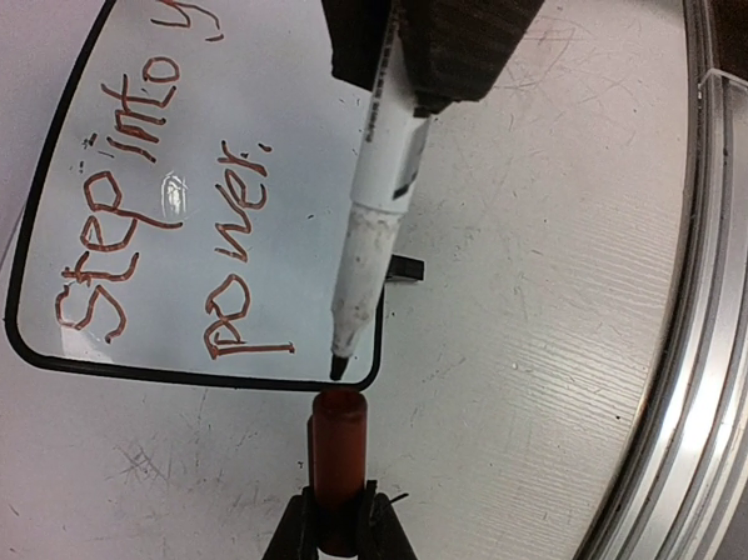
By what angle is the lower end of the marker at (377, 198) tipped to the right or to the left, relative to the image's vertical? 11 degrees left.
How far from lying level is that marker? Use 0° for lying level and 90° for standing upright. 34 degrees.
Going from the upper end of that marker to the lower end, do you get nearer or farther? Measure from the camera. Farther.
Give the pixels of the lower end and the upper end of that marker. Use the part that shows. (339, 381) and (413, 15)
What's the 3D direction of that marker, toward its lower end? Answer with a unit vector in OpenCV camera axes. x=-0.20, y=0.90, z=0.40
